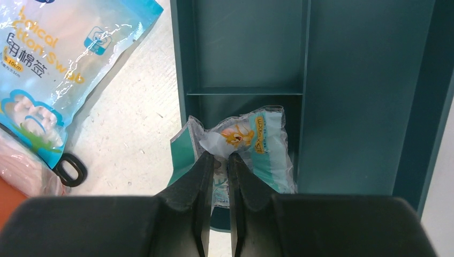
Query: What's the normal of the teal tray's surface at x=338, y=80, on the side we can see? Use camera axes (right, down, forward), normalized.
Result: (-0.17, 0.30, -0.94)
